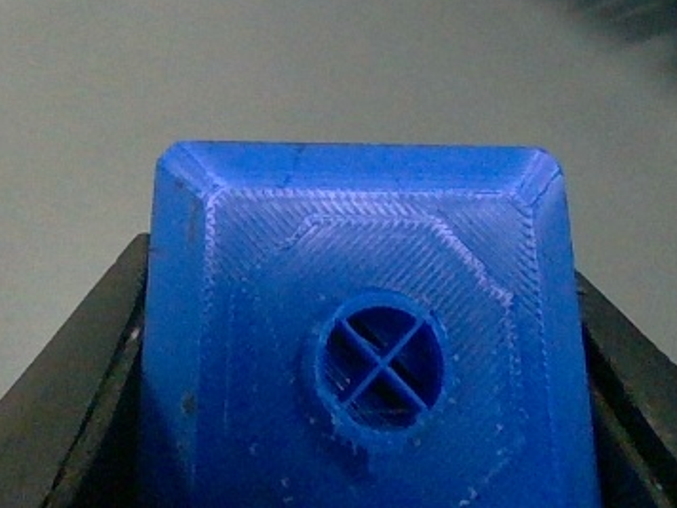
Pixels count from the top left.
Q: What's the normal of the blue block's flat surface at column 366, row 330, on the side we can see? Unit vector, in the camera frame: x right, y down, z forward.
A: x=0.09, y=-0.03, z=-1.00
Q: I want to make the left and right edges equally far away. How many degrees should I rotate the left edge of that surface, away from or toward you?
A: turn it away from me by 7 degrees
